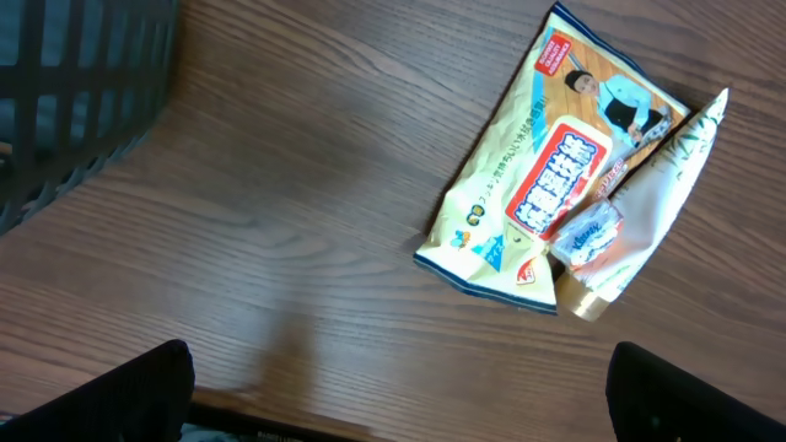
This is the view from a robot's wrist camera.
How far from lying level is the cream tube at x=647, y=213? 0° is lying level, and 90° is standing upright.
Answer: 6°
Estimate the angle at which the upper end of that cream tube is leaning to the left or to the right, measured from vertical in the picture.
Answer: Right by 31°
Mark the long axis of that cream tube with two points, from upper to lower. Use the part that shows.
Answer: x=723, y=89 and x=583, y=318
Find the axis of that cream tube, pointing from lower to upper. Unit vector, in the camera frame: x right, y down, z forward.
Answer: x=0.46, y=-0.88, z=-0.14
